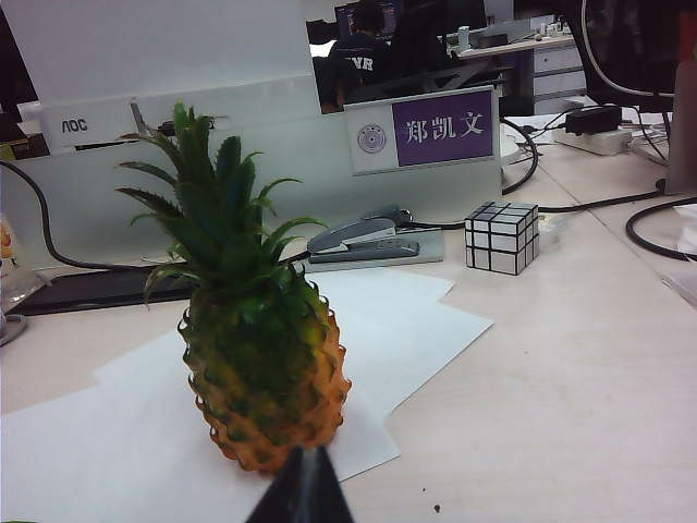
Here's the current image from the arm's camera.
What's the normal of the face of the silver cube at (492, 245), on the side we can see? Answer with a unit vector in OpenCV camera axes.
x=-0.62, y=0.40, z=-0.68
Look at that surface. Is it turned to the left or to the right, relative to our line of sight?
Left.
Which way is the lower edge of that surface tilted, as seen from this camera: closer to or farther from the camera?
Farther.
